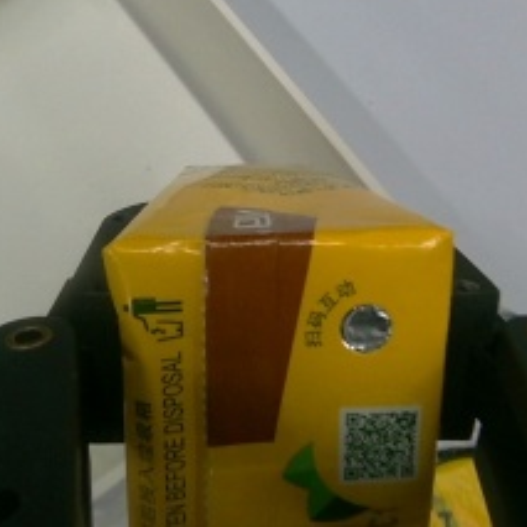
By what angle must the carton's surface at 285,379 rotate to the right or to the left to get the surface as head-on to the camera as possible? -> Turn it 6 degrees left
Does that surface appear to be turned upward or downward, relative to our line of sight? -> Down
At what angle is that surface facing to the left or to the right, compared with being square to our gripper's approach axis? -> 1 degree left
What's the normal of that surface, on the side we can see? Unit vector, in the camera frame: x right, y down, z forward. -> (0.05, 0.25, -0.97)
